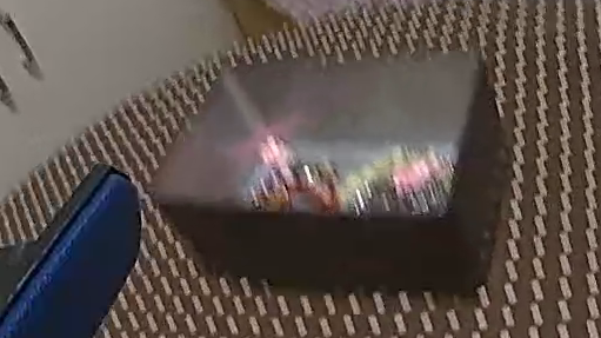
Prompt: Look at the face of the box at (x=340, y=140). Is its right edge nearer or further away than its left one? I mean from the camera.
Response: Nearer

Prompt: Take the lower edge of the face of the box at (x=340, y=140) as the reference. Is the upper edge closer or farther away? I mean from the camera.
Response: Farther away

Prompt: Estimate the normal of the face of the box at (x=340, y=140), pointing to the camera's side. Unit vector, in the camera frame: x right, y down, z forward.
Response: (-0.35, -0.66, -0.66)

